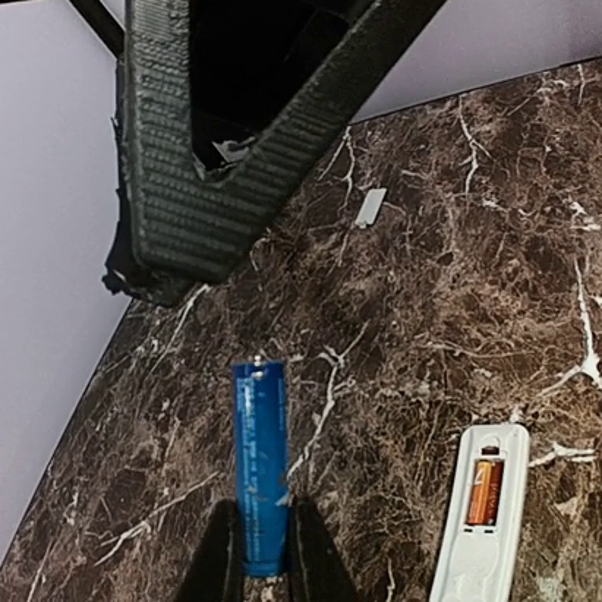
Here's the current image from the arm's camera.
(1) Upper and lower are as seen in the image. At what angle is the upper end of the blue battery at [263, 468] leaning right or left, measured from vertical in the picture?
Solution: 2 degrees left.
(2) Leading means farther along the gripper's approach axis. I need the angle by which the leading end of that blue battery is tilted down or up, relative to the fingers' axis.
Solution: 48 degrees up.
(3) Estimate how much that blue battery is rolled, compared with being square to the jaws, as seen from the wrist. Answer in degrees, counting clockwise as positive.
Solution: -1
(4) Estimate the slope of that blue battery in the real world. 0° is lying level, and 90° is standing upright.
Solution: 28 degrees.
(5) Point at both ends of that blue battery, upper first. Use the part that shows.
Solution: [259, 359] and [267, 576]
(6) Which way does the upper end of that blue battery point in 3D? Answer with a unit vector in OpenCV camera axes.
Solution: (-0.06, -0.98, 0.21)
